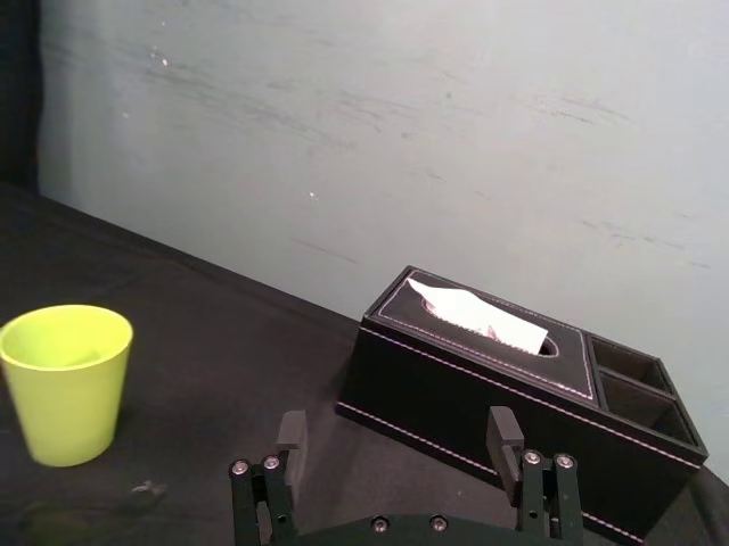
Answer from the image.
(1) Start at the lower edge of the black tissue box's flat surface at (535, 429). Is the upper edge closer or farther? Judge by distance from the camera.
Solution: closer
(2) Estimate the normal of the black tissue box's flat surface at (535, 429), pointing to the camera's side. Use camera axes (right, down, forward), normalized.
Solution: (-0.36, 0.32, -0.88)
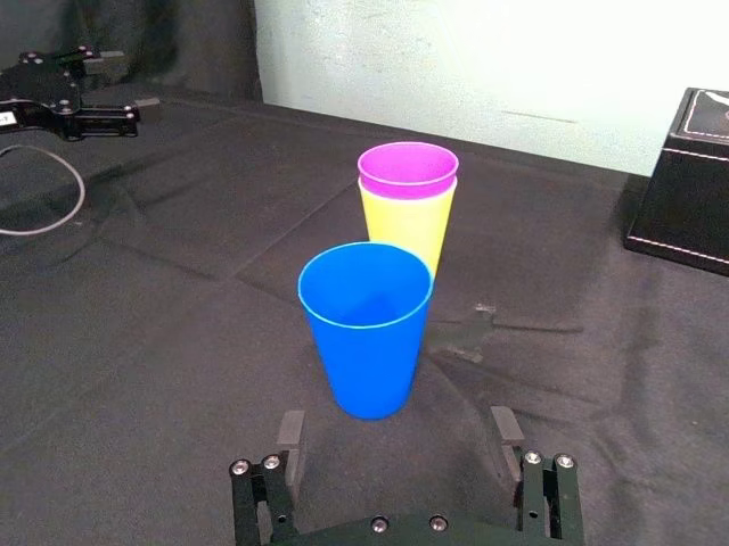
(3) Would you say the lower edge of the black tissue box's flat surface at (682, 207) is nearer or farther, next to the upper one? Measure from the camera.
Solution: farther
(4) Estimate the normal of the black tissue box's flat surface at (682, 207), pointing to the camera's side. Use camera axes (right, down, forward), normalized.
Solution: (-0.57, 0.54, -0.62)
